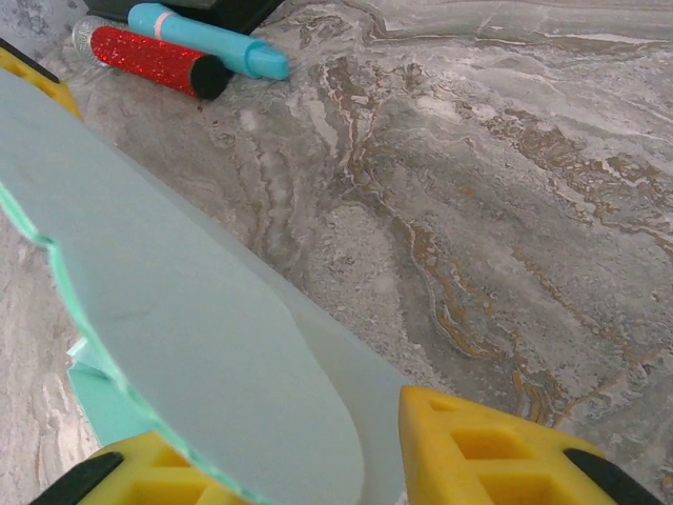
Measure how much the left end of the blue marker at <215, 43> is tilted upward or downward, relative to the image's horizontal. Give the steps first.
Ends: left <128, 11>; right <290, 71>
Result: 20° up
